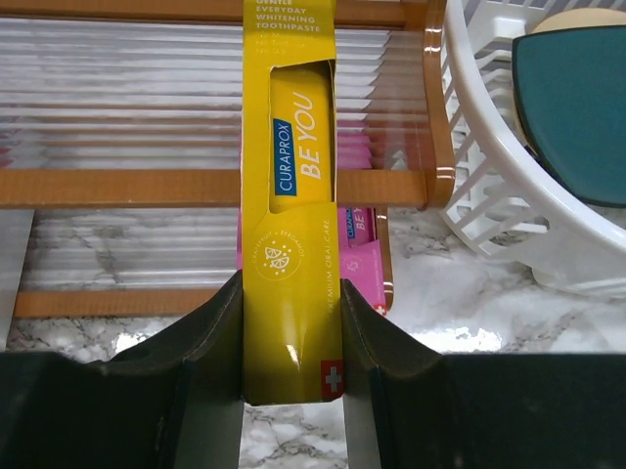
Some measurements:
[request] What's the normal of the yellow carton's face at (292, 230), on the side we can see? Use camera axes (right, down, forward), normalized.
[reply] [0.13, -0.27, -0.95]
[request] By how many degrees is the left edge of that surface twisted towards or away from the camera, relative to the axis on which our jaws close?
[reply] 8 degrees towards the camera.
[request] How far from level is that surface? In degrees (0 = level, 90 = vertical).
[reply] 4 degrees.
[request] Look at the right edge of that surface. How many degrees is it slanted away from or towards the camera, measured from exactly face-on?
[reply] 5 degrees away from the camera.
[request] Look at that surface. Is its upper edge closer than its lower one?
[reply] No.
